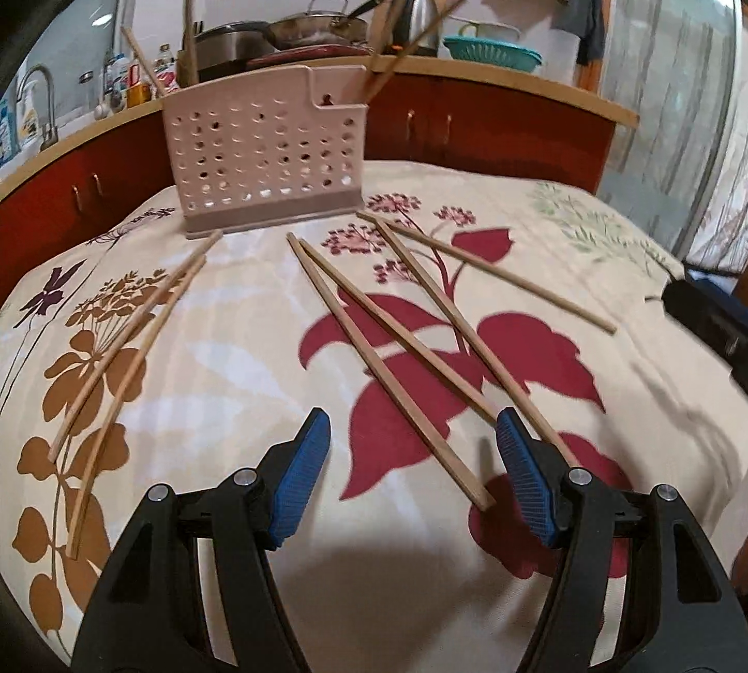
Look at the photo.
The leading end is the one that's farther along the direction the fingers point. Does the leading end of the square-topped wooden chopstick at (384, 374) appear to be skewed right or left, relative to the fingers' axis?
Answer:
Left.
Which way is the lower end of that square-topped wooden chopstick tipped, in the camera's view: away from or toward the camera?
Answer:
Toward.
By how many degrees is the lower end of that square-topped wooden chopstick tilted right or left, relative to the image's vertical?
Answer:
36° right.
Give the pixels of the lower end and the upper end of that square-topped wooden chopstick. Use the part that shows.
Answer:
(488, 508) and (287, 234)
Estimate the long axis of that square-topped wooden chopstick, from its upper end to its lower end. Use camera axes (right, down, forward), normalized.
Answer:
[0.49, 0.63, -0.60]
